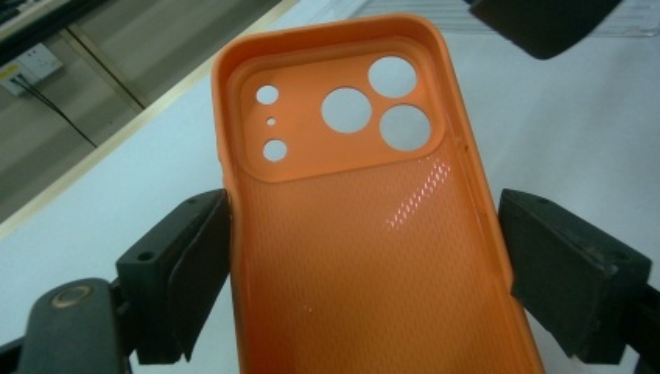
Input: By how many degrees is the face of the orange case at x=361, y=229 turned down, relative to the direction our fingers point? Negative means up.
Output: -33
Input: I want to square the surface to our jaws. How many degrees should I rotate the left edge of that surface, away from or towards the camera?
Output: Turn it towards the camera by 2°
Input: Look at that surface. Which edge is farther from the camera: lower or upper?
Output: The upper edge
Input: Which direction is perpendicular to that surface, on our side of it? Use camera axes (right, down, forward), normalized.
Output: x=-0.03, y=-0.26, z=-0.96
